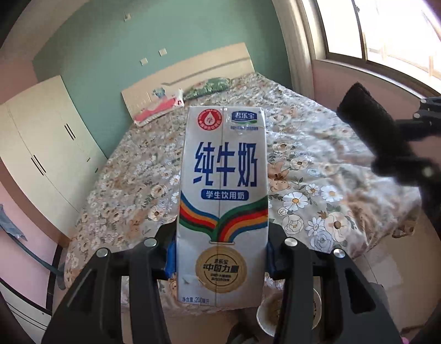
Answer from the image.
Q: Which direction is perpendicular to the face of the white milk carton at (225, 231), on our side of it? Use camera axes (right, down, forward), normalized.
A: (-0.04, -0.24, -0.97)
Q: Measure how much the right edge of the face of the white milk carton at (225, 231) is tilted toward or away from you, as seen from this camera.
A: 0 deg
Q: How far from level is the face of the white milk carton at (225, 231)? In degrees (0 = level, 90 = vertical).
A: 38 deg
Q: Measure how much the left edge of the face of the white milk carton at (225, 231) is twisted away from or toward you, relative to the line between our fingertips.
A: away from me by 2 deg
